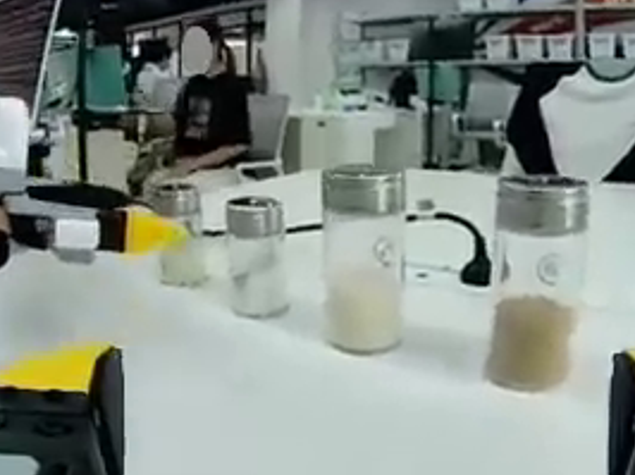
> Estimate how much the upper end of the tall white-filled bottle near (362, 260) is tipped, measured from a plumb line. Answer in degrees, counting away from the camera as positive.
1
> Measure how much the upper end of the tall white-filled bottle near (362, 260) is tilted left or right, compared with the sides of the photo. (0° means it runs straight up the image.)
3 degrees left
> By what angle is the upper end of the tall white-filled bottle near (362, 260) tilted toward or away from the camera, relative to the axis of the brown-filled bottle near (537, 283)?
0 degrees
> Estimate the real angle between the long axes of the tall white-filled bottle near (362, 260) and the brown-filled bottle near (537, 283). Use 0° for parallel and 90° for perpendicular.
3 degrees
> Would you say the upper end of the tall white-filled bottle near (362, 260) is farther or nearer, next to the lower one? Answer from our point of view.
nearer
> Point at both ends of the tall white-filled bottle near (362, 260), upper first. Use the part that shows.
(357, 165) and (367, 354)
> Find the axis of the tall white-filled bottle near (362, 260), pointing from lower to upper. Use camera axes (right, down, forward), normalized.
(-0.06, -0.96, -0.27)
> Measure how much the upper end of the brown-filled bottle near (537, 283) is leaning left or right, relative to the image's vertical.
6 degrees right
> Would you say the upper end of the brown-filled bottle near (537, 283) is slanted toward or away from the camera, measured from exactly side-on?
toward
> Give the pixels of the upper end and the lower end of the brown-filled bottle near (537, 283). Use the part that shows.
(545, 175) and (522, 390)
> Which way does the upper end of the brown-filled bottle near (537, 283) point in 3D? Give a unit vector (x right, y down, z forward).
(0.00, -0.96, -0.27)
